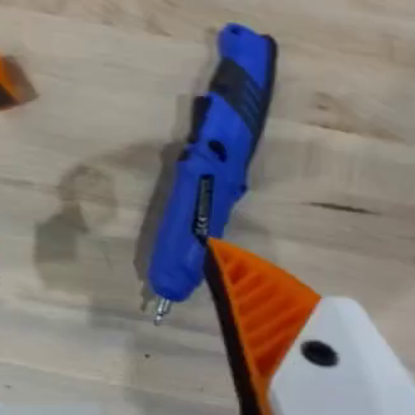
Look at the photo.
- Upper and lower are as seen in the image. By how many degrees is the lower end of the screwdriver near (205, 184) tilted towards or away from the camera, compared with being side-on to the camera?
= 6 degrees towards.
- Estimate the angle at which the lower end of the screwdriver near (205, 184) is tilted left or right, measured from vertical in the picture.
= 20 degrees left.
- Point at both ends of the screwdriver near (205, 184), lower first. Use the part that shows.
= (153, 323) and (261, 30)
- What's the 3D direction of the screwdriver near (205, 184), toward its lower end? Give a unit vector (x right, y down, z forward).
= (-0.33, 0.94, -0.06)
